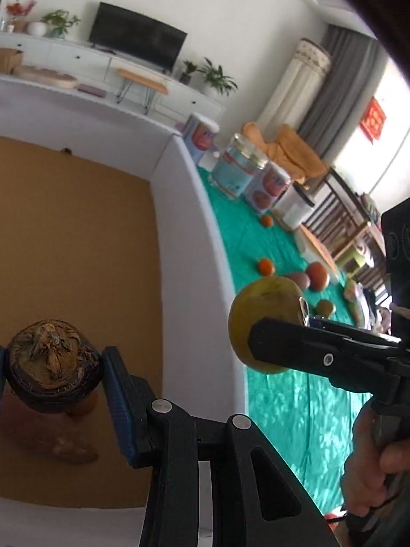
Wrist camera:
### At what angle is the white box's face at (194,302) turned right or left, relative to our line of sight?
left by 56 degrees

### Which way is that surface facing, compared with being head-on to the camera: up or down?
up

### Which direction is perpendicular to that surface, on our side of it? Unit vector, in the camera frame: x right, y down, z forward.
[-0.79, -0.27, -0.55]

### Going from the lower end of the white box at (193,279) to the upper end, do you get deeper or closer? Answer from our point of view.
deeper

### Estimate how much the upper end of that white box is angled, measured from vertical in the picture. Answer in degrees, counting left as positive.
7

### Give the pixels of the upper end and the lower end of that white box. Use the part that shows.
(163,138) and (197,423)

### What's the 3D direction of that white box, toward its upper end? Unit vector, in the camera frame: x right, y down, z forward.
[-0.13, -0.80, 0.58]

